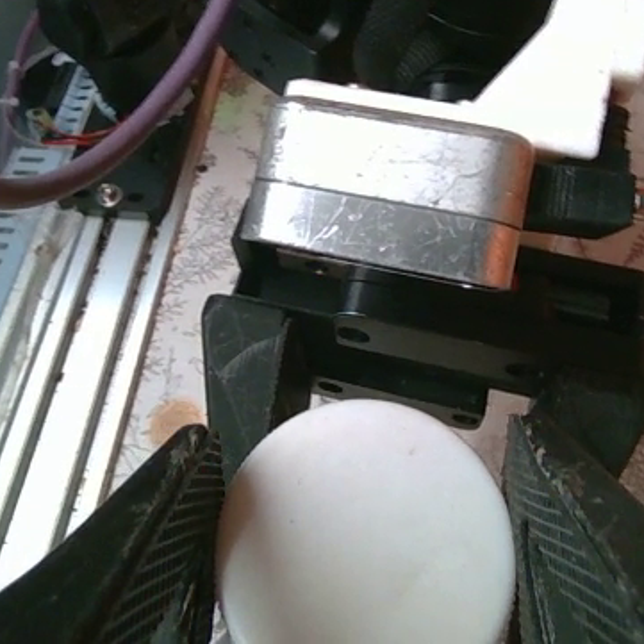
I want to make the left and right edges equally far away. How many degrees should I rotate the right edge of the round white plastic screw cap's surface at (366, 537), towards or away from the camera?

Turn it 1° away from the camera.

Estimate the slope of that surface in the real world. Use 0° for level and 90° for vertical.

6°.

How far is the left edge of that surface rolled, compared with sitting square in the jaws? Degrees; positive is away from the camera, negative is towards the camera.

1

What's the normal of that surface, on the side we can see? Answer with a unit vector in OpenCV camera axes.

[-0.07, -0.30, -0.95]

